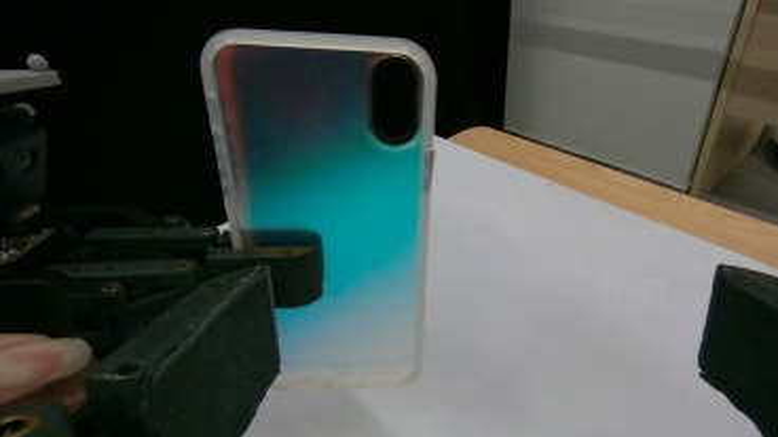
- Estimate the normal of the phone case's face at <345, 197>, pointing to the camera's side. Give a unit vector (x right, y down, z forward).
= x=-0.03, y=0.43, z=-0.90
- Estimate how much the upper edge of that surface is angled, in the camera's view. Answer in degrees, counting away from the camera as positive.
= -23
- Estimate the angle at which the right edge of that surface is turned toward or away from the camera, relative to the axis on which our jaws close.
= away from the camera by 4 degrees
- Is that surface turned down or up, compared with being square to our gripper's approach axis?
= down
